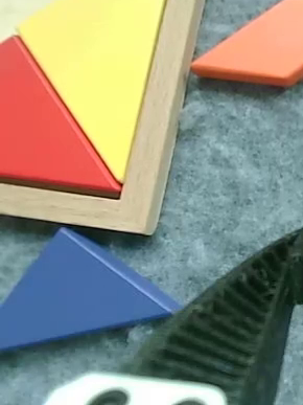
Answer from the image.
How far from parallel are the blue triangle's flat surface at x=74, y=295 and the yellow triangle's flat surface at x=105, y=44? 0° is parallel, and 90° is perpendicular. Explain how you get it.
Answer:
Normal (right, down, forward): x=-0.37, y=-0.12, z=-0.92
Other normal: x=-0.35, y=-0.12, z=-0.93
Result: 1 deg
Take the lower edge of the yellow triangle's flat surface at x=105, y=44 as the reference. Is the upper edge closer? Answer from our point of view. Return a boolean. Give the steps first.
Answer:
Normal (right, down, forward): x=-0.35, y=-0.12, z=-0.93
Result: false
